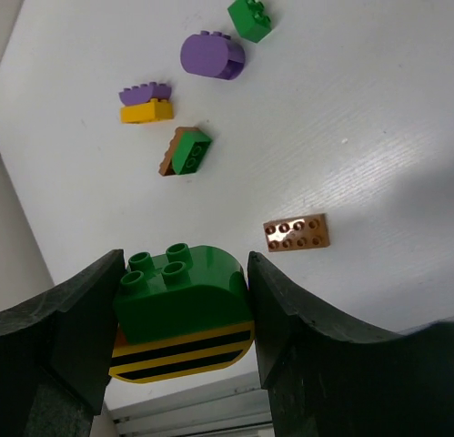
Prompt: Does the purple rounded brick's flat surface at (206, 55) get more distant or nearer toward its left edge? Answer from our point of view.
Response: more distant

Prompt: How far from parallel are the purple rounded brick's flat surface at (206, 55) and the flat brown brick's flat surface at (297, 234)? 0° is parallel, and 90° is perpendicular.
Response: 2°

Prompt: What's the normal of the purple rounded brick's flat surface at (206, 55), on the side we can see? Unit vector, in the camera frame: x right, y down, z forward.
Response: (-0.56, 0.18, -0.81)

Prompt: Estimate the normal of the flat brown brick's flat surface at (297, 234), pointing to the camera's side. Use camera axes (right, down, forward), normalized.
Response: (-0.59, 0.15, -0.80)

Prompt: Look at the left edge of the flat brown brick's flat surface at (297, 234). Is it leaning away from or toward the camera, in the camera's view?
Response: away from the camera

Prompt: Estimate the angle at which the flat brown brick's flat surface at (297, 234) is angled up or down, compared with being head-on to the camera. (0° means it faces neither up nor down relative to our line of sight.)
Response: down by 12°

